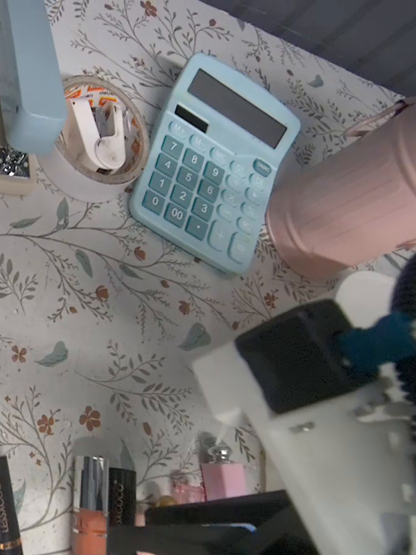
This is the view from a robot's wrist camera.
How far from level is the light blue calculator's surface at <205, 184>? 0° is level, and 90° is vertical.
7 deg.
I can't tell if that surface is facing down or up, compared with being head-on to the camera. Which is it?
Up.
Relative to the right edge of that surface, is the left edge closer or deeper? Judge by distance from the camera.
Closer.
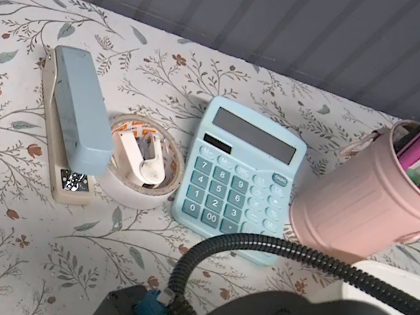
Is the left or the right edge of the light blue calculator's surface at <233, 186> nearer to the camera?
Left.
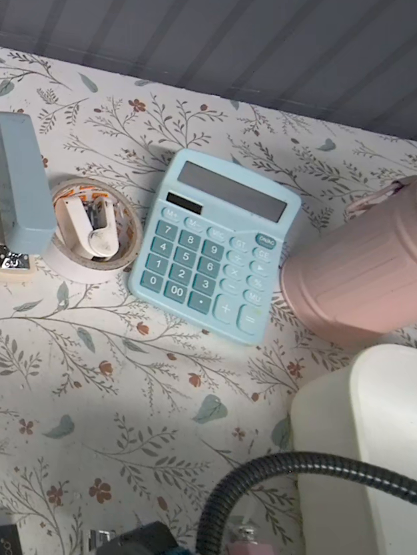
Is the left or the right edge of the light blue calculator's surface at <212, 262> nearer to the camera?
Left.
